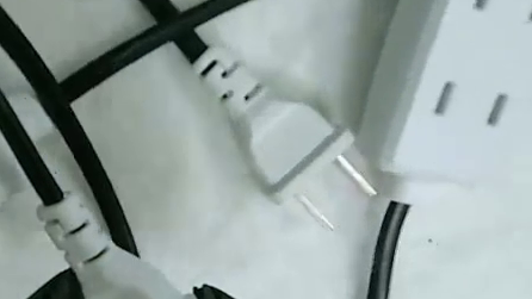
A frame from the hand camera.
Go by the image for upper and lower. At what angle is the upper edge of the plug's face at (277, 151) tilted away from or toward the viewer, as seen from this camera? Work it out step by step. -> Normal (right, down, forward): [0.12, -0.01, -0.99]
Result: 0 degrees
